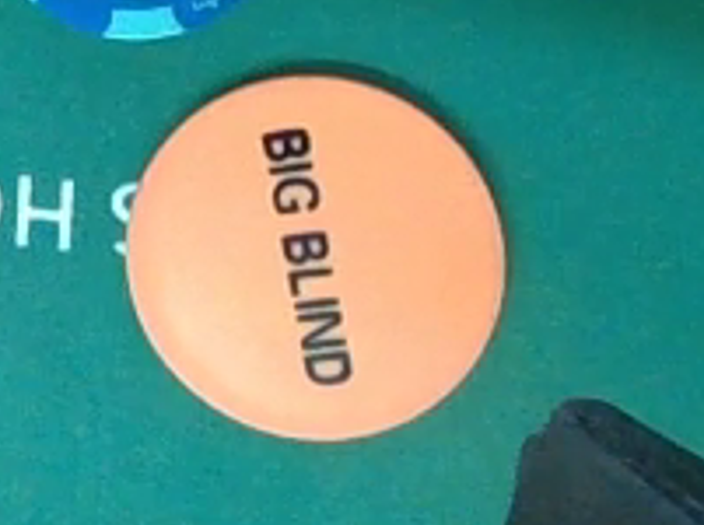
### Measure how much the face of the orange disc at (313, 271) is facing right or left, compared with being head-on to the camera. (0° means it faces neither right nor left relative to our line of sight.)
2° right

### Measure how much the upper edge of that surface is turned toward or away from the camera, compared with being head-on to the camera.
13° toward the camera

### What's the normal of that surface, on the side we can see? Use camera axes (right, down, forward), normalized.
x=0.06, y=0.21, z=-0.98

